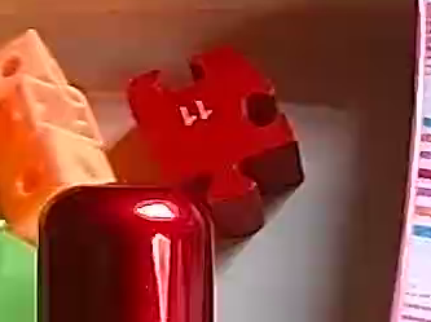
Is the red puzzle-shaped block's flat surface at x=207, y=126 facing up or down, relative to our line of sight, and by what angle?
39° up

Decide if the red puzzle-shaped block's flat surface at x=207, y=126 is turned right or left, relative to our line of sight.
left

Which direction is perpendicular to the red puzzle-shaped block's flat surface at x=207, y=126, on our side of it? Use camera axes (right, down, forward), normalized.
[-0.22, -0.58, -0.78]

